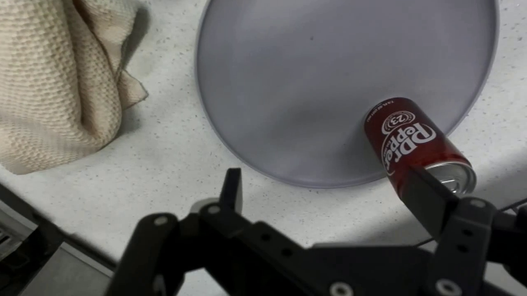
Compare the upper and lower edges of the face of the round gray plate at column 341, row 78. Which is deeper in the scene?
lower
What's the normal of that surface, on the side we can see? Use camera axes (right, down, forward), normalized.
(-0.03, 0.56, -0.83)
